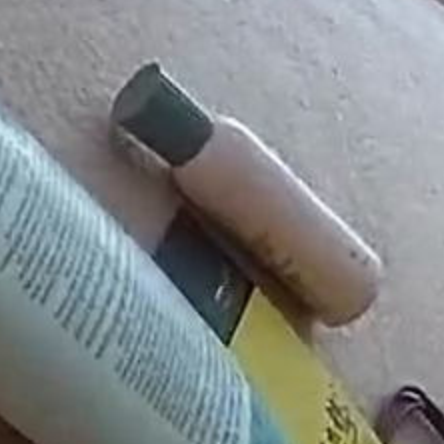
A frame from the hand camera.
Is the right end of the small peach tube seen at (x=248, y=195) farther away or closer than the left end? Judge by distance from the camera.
farther away
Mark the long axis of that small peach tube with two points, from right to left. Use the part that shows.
(x=368, y=308) and (x=122, y=87)
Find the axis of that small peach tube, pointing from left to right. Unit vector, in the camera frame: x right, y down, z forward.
[0.71, 0.59, 0.38]
